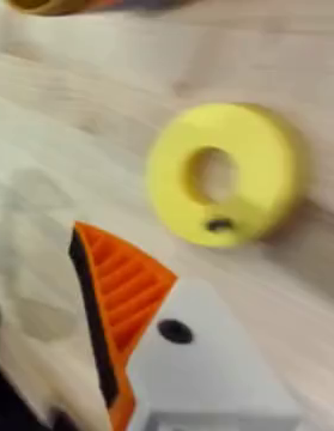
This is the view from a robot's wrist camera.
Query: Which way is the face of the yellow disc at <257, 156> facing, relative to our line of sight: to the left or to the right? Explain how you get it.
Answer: Normal (right, down, forward): (-0.61, 0.13, -0.78)
Result: to the left
